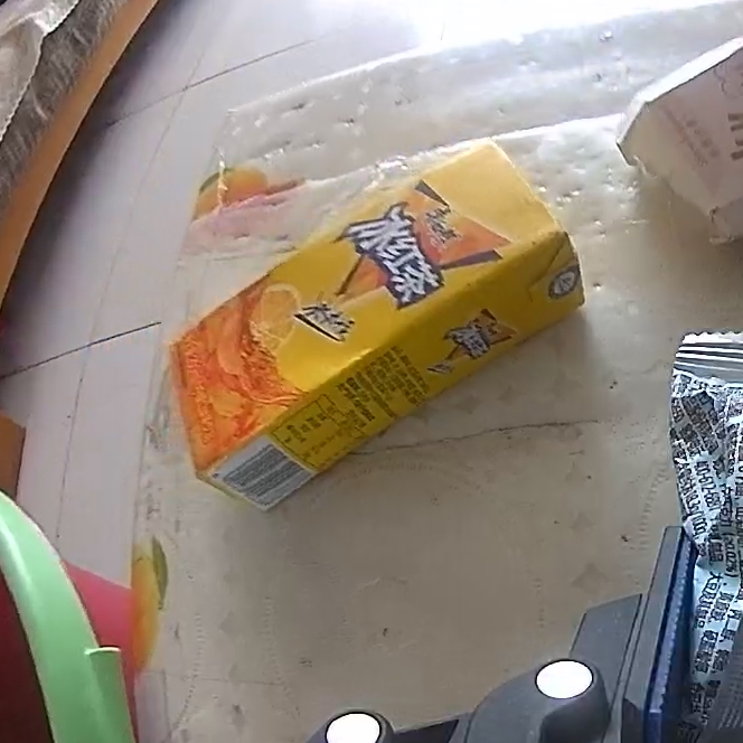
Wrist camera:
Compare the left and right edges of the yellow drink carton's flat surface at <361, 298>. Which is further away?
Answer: the left edge
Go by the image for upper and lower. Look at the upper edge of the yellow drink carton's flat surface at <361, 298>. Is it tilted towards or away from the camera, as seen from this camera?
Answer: away from the camera
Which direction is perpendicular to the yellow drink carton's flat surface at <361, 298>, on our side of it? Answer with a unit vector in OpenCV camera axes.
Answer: (-0.43, -0.44, -0.79)
